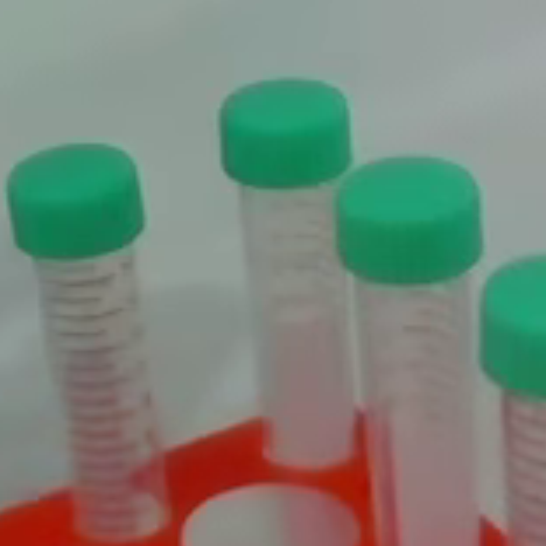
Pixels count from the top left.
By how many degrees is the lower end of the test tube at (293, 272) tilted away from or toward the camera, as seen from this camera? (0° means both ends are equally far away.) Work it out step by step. Ends: lower (310, 468); upper (276, 81)
Axis, upper to lower (right, down, forward): [0.07, 0.81, 0.58]
Result: 36° away
